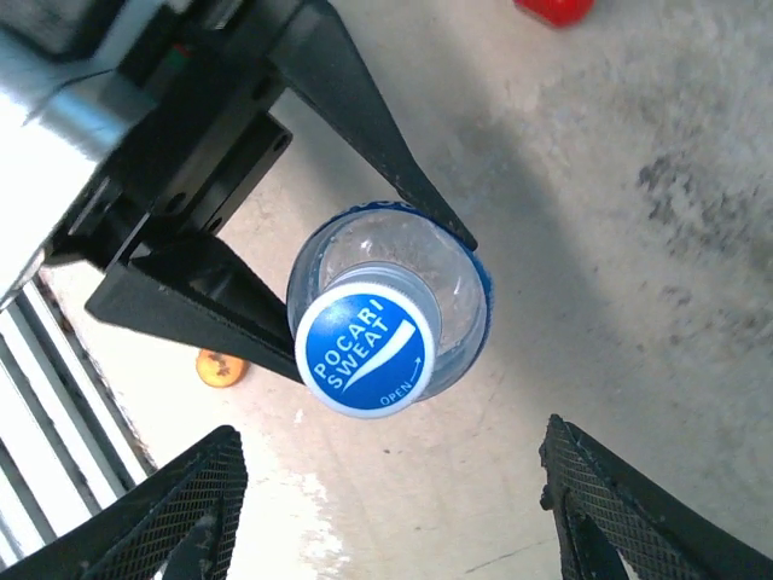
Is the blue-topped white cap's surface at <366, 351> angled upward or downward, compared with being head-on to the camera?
Downward.

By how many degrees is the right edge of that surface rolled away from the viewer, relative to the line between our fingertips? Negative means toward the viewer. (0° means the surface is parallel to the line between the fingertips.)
-5

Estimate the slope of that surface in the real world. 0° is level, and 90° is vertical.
19°.

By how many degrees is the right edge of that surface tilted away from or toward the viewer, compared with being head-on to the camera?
9° toward the viewer.

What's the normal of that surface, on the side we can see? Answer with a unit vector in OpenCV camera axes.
[-0.11, 0.16, -0.98]

